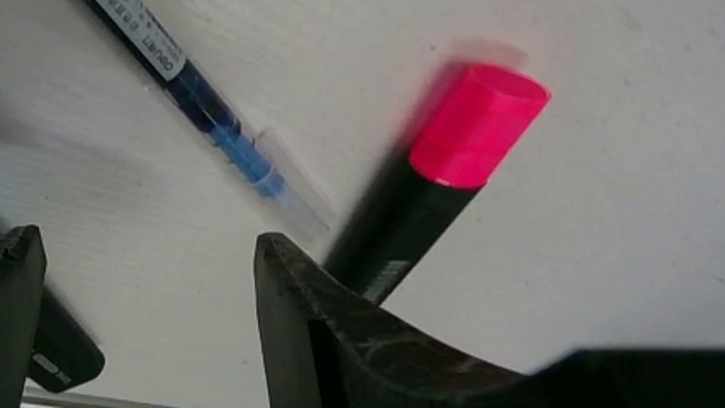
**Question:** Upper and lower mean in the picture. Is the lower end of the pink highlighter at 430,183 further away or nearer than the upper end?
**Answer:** further away

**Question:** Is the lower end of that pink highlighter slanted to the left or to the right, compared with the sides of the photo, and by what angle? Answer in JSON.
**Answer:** {"direction": "left", "degrees": 37}

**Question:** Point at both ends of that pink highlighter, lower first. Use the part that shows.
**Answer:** 351,290 and 515,69

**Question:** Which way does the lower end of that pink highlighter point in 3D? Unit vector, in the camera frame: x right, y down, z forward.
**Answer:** x=-0.46, y=0.69, z=0.56

